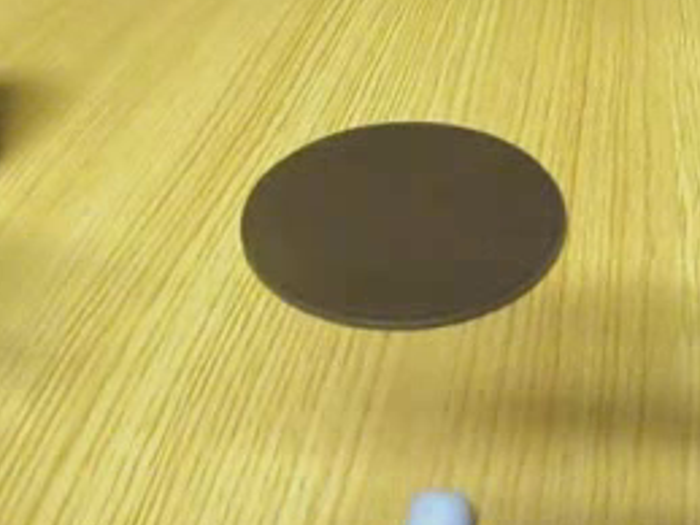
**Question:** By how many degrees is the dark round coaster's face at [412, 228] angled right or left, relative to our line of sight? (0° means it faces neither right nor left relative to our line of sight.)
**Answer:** 2° left

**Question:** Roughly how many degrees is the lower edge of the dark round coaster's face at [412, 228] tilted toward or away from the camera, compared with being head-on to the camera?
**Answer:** 47° toward the camera

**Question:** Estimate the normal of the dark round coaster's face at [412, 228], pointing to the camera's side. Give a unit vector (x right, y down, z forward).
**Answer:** x=-0.08, y=-0.70, z=-0.71

